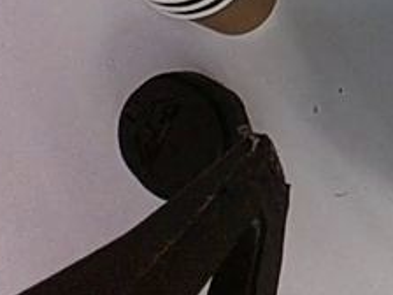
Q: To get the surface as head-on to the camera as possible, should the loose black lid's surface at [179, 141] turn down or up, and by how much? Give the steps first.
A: Normal (right, down, forward): x=-0.43, y=0.04, z=-0.90
Result: Turn it 2° up.
